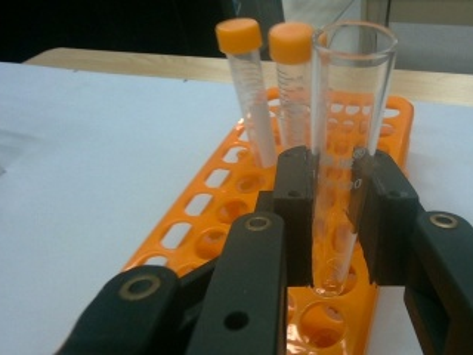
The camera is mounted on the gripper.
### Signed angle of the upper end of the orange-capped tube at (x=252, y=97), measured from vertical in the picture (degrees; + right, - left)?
-13

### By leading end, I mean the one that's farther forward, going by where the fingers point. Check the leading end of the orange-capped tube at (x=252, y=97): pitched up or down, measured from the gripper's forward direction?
down

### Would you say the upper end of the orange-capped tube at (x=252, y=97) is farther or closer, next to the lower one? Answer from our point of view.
closer

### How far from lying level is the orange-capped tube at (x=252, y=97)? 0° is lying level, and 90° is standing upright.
85°

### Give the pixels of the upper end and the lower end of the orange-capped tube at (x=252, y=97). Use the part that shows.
(x=234, y=18) and (x=267, y=167)

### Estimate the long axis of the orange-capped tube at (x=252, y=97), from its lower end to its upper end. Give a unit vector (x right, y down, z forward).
[-0.23, -0.76, -0.61]

